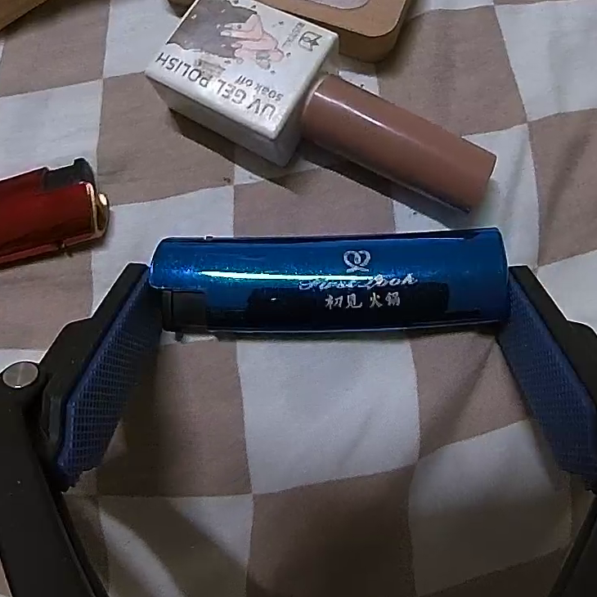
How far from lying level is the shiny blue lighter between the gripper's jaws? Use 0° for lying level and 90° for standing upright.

2 degrees

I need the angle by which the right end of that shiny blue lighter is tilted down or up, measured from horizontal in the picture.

3 degrees up

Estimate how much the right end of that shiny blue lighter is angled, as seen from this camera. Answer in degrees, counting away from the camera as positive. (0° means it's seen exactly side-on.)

-2

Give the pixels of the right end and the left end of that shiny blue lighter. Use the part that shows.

[507, 271] and [150, 288]

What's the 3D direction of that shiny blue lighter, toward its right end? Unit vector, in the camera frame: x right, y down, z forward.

x=1.00, y=-0.04, z=-0.09

